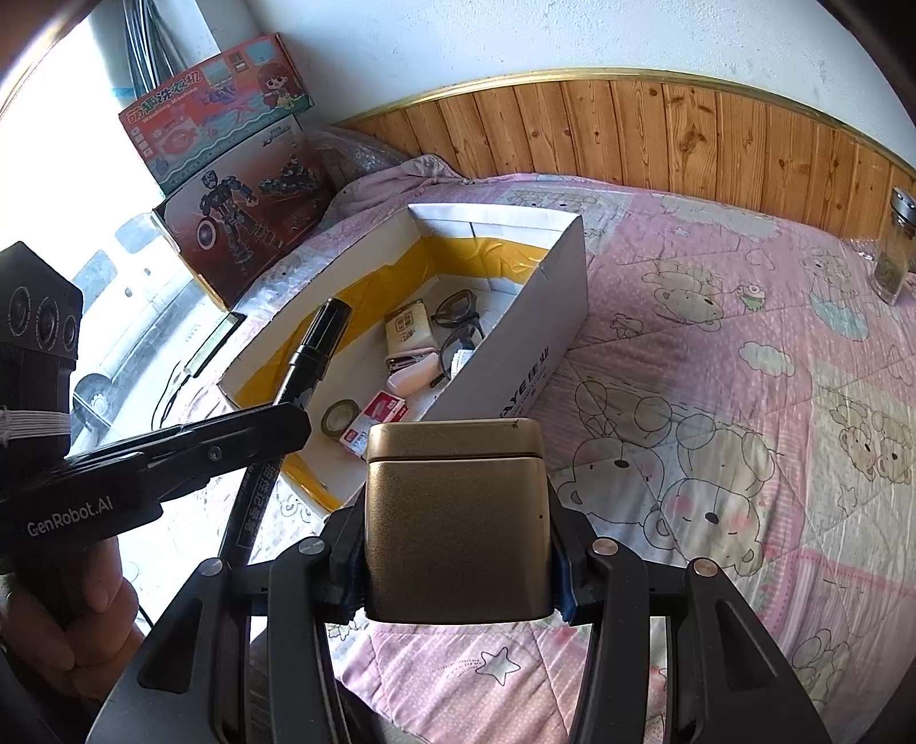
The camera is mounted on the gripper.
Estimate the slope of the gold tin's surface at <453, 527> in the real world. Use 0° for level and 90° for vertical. 19°
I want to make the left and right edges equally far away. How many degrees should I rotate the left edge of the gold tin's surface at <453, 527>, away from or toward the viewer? Turn it toward the viewer by 3°
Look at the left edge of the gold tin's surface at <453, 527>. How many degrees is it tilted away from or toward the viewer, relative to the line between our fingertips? Away from the viewer by 2°
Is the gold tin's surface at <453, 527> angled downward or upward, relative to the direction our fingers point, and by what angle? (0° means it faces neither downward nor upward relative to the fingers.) Upward by 41°
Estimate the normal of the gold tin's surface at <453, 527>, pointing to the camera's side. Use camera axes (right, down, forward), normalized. x=-0.04, y=-0.48, z=-0.88
